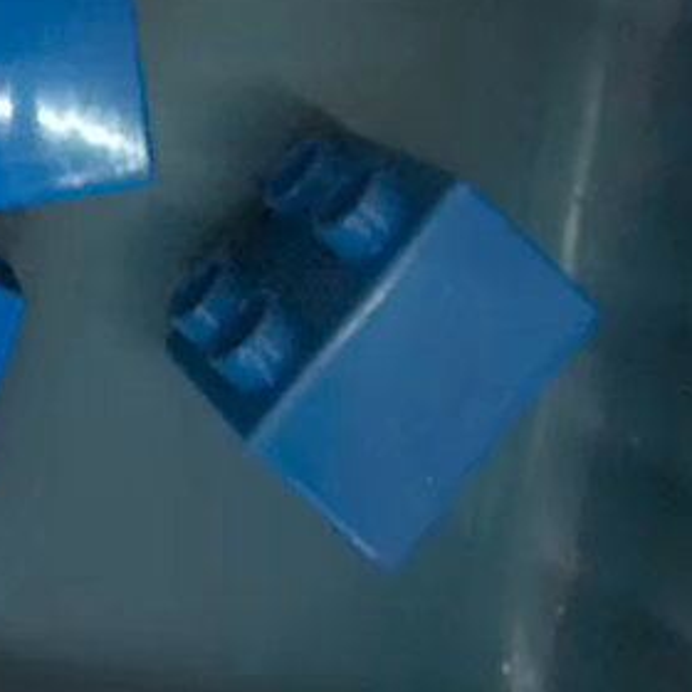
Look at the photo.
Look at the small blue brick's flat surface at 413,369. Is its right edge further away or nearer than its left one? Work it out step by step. Normal (right, down, forward): (0.34, 0.24, -0.91)
Result: Further away
